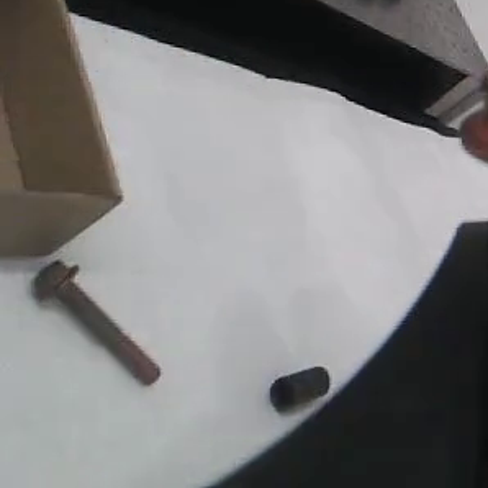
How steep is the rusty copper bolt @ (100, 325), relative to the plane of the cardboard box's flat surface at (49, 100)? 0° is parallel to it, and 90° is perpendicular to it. 39 deg
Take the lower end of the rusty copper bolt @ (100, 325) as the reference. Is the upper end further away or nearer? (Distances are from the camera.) Nearer
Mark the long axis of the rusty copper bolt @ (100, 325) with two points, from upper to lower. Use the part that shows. (44, 267) and (155, 381)
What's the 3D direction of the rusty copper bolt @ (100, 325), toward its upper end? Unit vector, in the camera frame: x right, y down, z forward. [-0.62, -0.74, -0.28]
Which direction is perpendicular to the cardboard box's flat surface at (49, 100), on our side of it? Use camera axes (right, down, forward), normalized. [-0.62, -0.04, -0.79]
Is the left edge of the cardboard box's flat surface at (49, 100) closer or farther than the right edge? Farther
